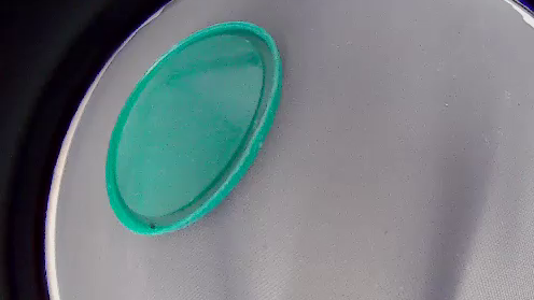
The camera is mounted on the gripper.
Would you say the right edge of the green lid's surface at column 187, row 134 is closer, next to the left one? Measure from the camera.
Yes.
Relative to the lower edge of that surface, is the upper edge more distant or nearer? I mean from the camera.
More distant.
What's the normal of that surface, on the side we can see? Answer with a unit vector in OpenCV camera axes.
[-0.28, -0.23, -0.93]
